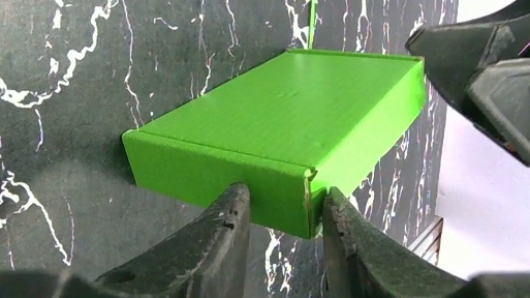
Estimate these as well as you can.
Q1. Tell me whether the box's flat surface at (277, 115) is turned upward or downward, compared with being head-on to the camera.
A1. up

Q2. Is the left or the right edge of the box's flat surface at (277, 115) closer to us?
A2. right

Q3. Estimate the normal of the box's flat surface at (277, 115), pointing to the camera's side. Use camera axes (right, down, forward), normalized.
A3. [-0.11, -0.88, -0.46]

